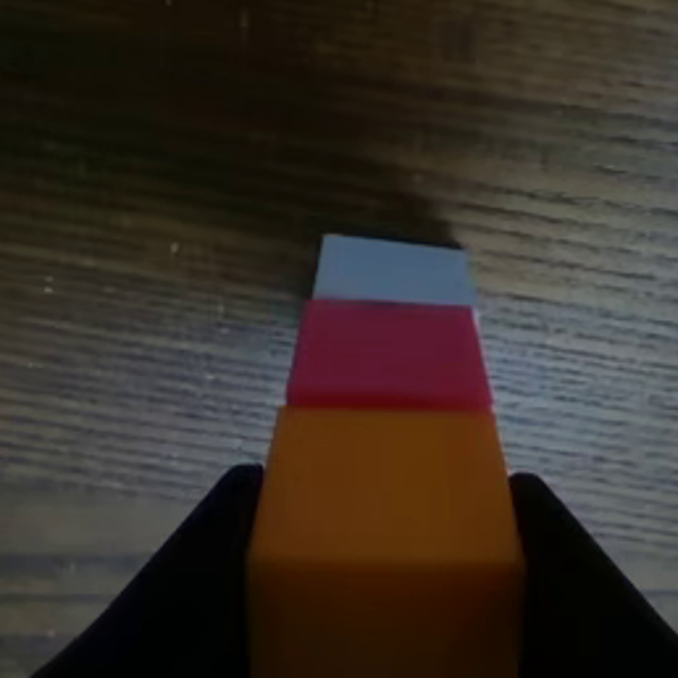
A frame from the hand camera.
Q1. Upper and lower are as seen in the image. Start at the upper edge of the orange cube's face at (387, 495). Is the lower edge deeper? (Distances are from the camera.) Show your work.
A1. Normal (right, down, forward): x=0.04, y=-0.86, z=-0.51
Result: No.

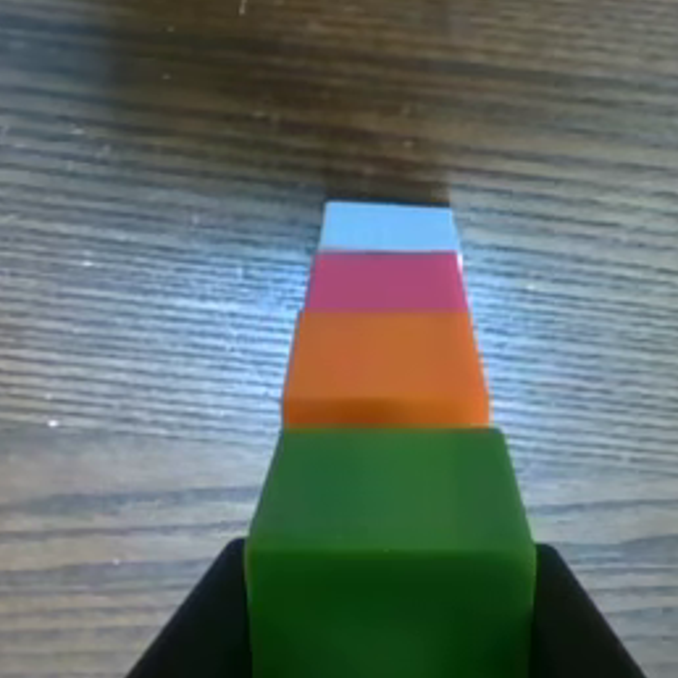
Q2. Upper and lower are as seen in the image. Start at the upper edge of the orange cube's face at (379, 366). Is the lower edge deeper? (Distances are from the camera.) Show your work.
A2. Normal (right, down, forward): x=-0.01, y=-0.87, z=-0.49
Result: No.

